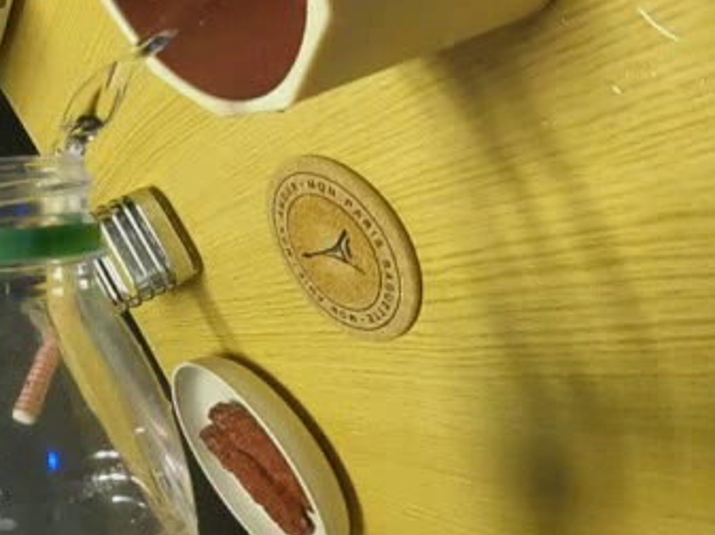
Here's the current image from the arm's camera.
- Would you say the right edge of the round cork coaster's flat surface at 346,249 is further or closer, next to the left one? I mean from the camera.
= closer
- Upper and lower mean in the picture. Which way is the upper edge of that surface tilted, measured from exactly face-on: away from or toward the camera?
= toward the camera
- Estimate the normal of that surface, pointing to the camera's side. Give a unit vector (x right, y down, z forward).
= x=-0.73, y=0.39, z=-0.57
